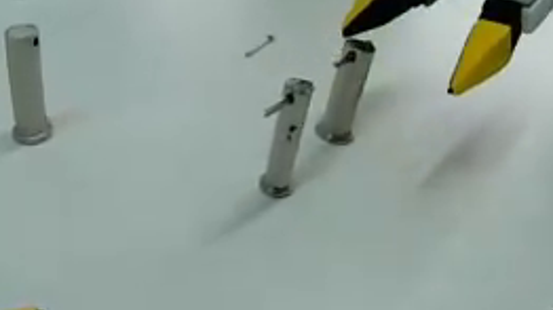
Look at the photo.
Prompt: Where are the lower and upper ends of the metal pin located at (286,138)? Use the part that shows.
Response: (274,197) and (299,78)

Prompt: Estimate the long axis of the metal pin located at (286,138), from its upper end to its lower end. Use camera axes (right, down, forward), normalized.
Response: (-0.15, 0.78, 0.61)

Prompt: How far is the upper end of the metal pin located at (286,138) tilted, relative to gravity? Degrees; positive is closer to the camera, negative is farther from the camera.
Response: 2

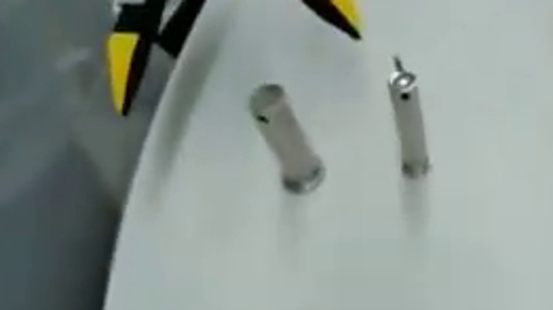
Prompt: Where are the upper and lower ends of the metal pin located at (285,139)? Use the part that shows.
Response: (259,88) and (312,190)

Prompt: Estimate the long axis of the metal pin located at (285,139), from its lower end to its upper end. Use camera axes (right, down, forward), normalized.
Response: (-0.36, -0.61, -0.71)

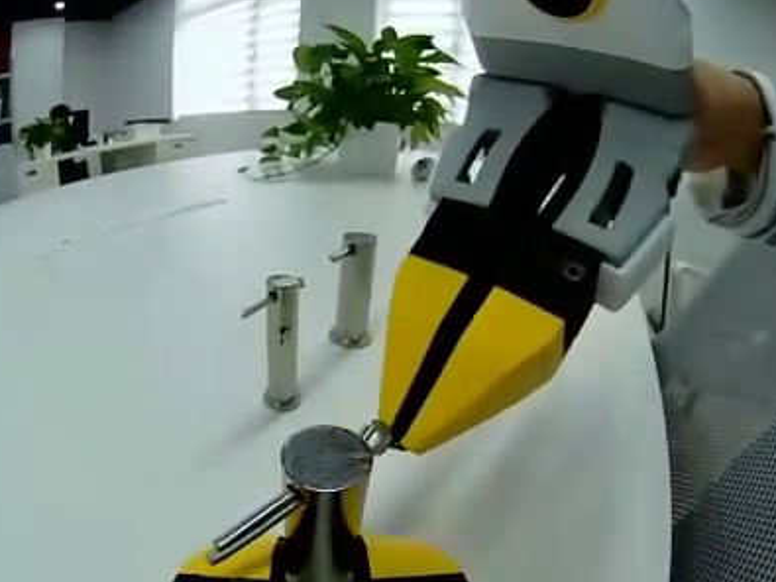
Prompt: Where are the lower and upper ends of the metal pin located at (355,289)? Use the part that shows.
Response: (350,346) and (359,232)

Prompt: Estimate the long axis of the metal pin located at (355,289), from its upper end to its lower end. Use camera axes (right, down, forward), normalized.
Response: (-0.12, 0.90, 0.42)

